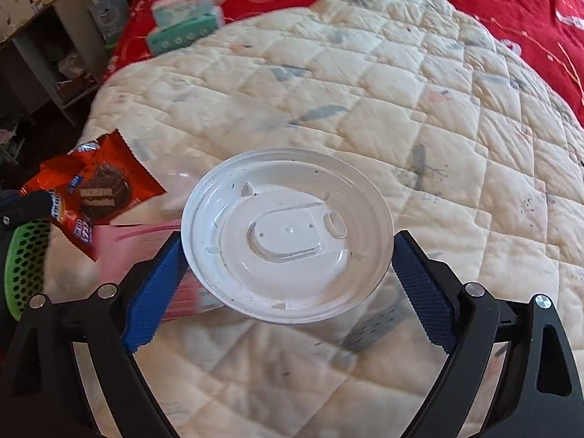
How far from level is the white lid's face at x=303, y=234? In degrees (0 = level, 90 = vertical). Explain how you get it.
Normal (right, down, forward): (0.07, -0.43, -0.90)
Up: (-0.14, -0.44, -0.89)
Result: 12 deg
